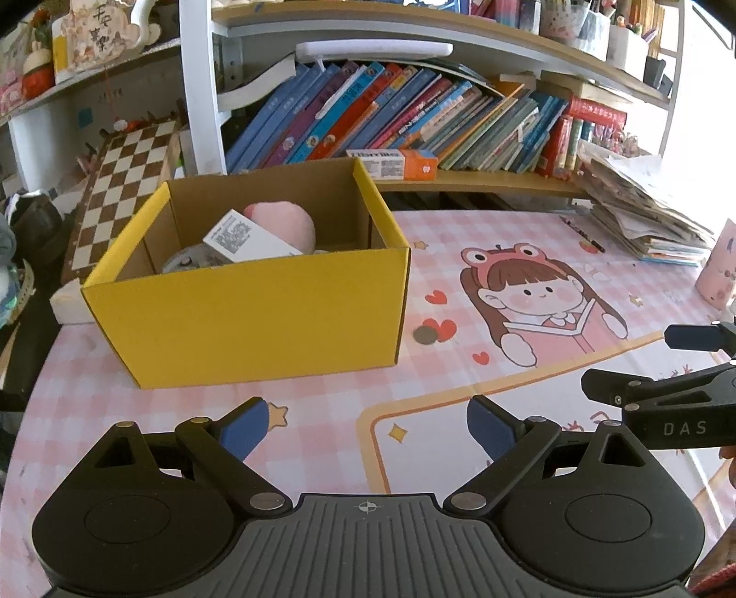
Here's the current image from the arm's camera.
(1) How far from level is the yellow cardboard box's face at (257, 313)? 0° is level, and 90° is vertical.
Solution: 90 degrees
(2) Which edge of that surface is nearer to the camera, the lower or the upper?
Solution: the upper edge
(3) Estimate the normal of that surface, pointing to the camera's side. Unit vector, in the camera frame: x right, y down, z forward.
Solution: x=0.18, y=0.63, z=-0.75
